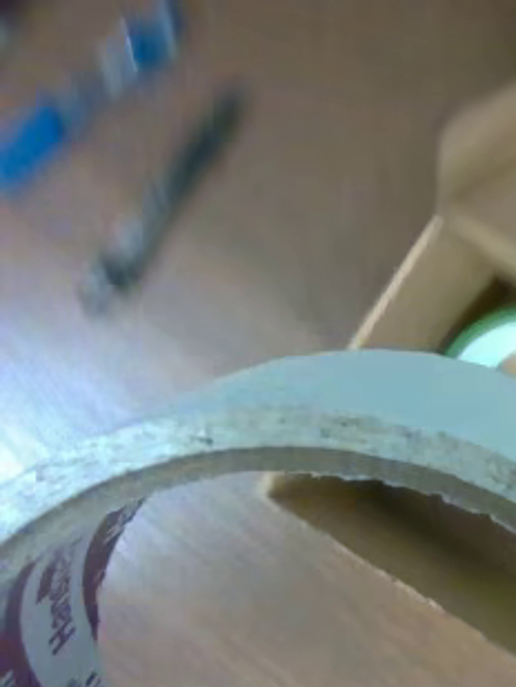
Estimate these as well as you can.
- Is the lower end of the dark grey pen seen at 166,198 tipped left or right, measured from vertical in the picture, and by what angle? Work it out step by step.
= Ends: lower 87,310; upper 241,91
Result: Left by 35°
